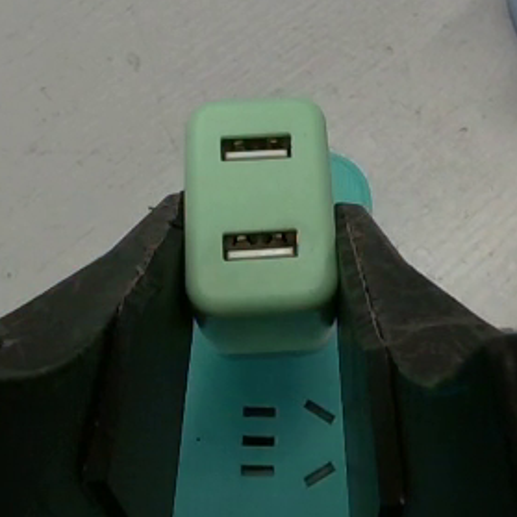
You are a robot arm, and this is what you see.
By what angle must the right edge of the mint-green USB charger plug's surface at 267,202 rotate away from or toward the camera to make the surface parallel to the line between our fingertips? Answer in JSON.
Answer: {"turn": "toward", "degrees": 1}
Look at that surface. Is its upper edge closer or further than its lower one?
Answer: Further.
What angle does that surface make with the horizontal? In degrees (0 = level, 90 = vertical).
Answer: 6 deg.
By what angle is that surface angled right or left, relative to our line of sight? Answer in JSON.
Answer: {"direction": "left", "degrees": 2}
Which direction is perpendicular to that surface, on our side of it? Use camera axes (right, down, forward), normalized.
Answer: (-0.04, -0.30, -0.95)
